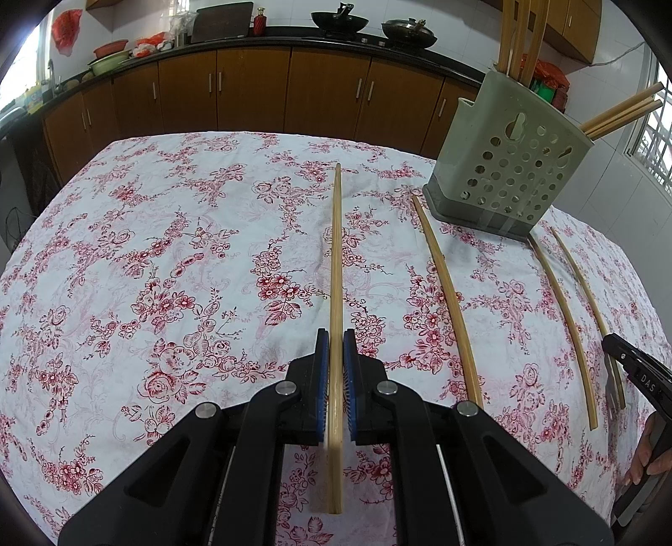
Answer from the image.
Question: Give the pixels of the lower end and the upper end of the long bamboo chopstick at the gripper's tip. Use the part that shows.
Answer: column 334, row 515 and column 337, row 162

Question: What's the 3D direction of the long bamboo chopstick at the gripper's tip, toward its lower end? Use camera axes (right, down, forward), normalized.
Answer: [-0.01, 0.78, -0.63]

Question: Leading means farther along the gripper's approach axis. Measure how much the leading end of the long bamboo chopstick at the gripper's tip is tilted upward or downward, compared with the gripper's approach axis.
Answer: 36 deg upward.

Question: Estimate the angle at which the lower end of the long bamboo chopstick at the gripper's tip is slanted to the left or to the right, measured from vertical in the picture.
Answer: 0 deg.

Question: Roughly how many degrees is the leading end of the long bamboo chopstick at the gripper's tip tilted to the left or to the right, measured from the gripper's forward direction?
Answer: 1 deg to the right.

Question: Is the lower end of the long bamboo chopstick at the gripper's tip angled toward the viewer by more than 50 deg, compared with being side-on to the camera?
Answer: No.

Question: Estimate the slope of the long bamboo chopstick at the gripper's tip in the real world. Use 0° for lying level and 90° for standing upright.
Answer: 0 deg.

